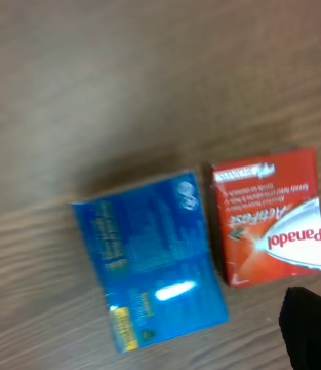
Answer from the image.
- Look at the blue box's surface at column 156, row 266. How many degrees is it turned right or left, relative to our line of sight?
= Right by 9 deg.
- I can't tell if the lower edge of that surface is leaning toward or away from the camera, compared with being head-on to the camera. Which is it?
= Away from the camera.
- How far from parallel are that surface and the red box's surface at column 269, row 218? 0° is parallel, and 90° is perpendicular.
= 2 deg.
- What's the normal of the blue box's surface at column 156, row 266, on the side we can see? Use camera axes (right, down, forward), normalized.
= [0.16, 0.16, -0.97]
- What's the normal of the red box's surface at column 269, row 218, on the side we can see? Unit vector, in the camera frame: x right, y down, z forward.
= [0.20, 0.16, -0.97]
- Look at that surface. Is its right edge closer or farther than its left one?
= Farther.
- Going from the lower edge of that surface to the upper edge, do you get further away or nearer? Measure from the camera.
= Nearer.
